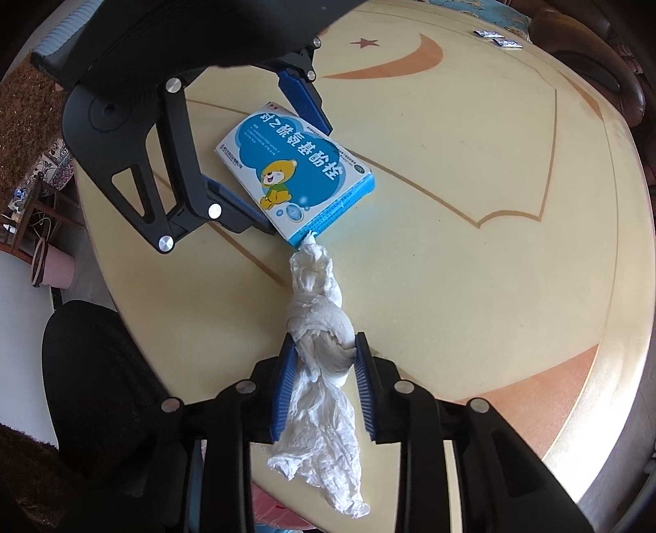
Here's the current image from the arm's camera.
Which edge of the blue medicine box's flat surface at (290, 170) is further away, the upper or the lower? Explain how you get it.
Normal (right, down, forward): (-0.16, -0.20, -0.97)
Result: upper

